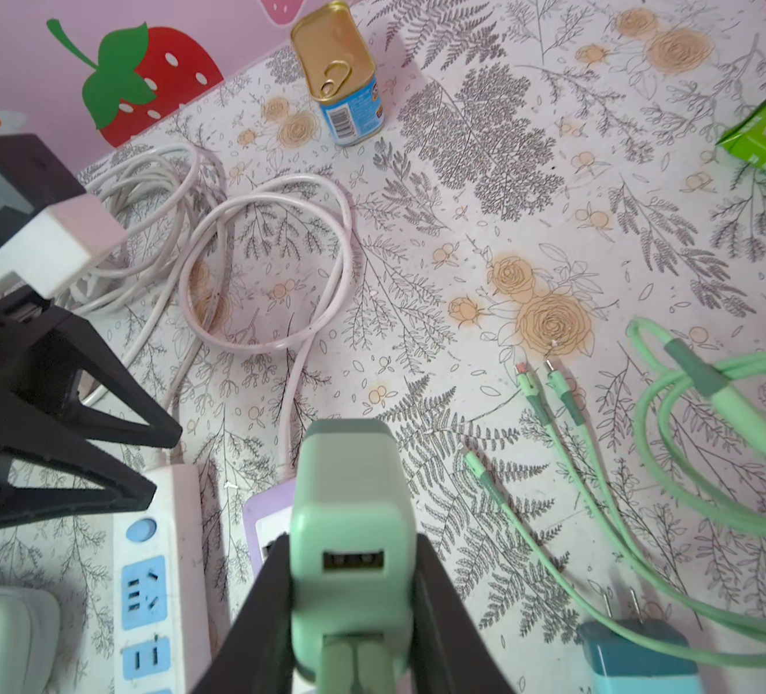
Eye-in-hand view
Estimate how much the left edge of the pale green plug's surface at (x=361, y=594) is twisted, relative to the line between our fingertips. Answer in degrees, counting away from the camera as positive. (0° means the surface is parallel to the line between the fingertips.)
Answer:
-1
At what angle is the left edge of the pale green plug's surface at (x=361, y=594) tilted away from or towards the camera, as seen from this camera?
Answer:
4° towards
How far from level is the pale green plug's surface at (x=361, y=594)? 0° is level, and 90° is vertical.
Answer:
33°
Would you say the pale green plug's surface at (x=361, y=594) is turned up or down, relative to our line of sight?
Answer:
Down
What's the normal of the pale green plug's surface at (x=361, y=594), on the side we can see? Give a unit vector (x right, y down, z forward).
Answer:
[0.11, 0.16, -0.98]
